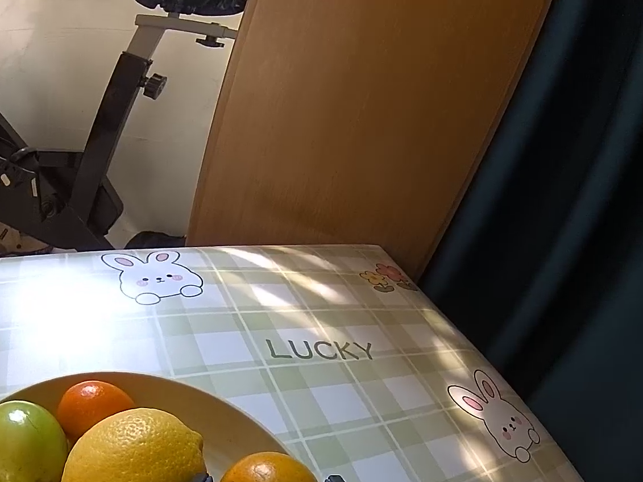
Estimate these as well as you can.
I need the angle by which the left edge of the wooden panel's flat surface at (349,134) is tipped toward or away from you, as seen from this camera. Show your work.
Normal (right, down, forward): (0.01, 0.44, -0.90)
Result: 5° toward me

